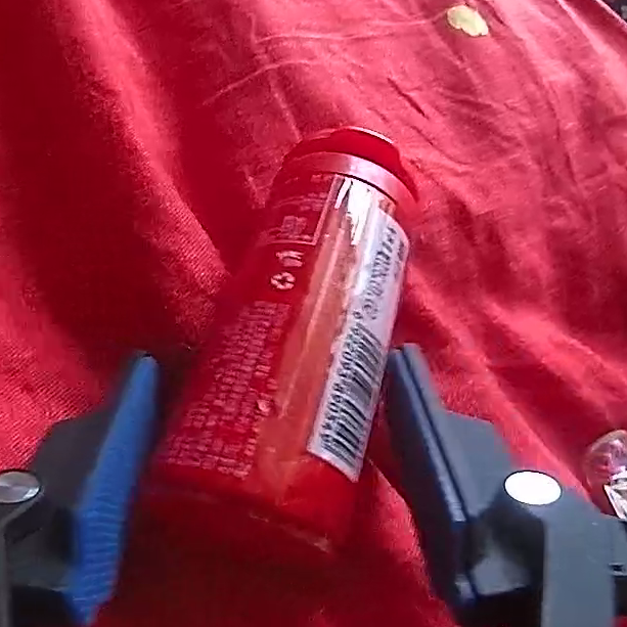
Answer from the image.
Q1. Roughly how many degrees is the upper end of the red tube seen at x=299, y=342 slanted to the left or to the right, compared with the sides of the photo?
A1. right by 16 deg

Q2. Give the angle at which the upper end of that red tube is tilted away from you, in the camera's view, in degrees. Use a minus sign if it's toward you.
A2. 39

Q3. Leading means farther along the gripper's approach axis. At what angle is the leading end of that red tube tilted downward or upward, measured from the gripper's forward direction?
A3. up by 30 deg

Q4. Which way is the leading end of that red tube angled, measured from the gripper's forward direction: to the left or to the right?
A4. right

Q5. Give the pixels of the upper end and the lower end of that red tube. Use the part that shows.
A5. x=357, y=127 and x=236, y=554

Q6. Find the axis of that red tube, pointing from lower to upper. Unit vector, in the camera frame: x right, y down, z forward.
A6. [0.21, -0.78, 0.59]

